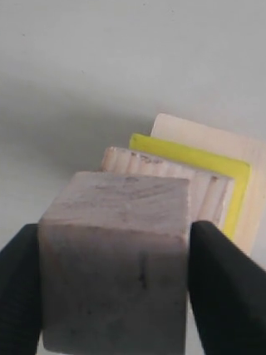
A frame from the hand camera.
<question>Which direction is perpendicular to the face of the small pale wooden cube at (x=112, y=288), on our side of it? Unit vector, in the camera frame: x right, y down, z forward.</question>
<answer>[-0.14, 0.29, -0.95]</answer>
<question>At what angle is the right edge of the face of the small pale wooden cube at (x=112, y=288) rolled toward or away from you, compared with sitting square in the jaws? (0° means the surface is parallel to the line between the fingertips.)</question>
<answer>Toward by 12°.</answer>
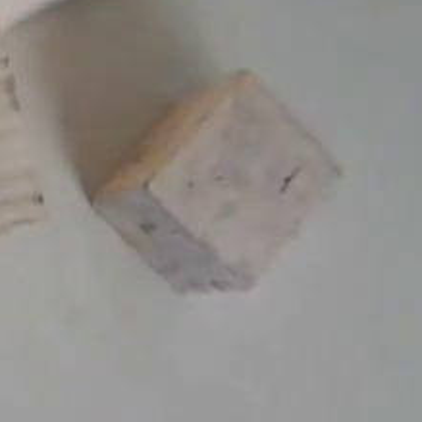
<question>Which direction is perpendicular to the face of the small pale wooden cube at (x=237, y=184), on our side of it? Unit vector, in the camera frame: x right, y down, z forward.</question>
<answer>[0.45, -0.07, -0.89]</answer>
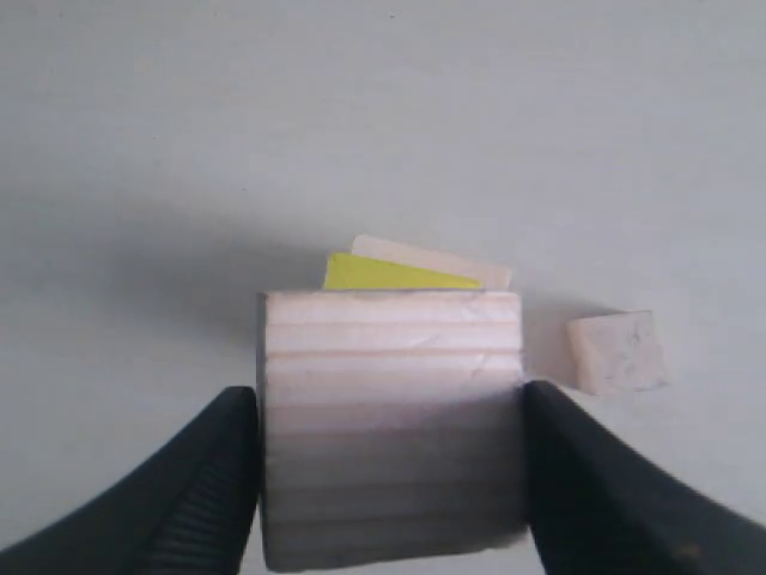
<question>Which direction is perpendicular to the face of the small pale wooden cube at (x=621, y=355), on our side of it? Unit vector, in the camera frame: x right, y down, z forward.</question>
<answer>[-0.15, -0.09, -0.99]</answer>
